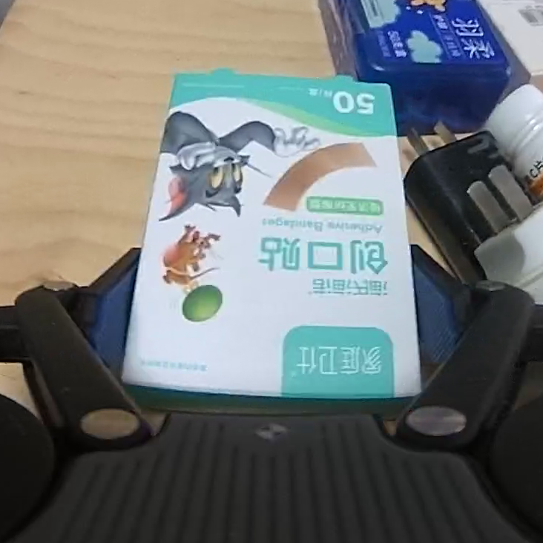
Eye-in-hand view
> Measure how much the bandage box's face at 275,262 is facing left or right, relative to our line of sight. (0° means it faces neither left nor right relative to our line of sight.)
2° right
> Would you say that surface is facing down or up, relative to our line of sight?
Up
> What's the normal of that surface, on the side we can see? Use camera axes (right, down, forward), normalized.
(0.02, -0.41, -0.91)
